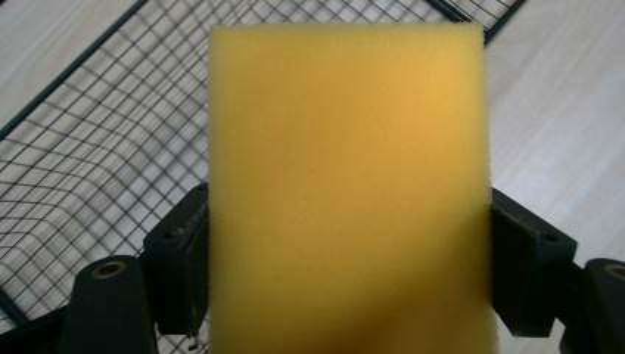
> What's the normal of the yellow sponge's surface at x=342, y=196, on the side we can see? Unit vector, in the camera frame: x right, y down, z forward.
x=0.04, y=0.05, z=-1.00
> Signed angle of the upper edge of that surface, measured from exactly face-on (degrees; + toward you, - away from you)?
6
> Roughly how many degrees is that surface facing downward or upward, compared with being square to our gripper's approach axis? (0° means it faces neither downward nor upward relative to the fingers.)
Upward by 15 degrees.
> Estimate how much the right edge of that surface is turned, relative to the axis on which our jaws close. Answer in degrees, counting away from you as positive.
2
